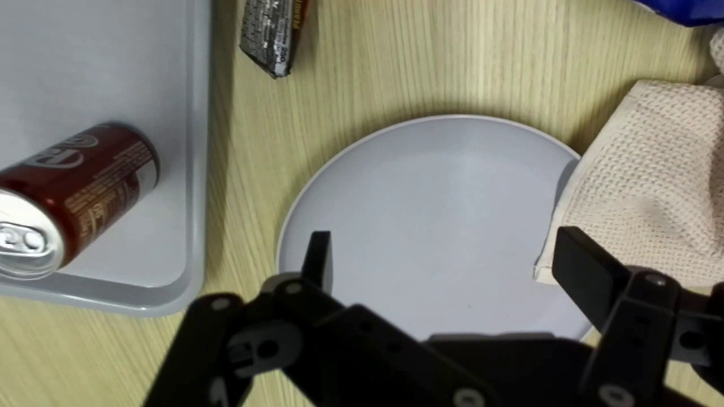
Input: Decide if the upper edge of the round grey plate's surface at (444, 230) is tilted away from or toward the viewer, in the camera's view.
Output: toward
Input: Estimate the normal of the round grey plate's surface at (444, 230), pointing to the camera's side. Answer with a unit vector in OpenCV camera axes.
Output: [-0.03, 0.46, -0.89]
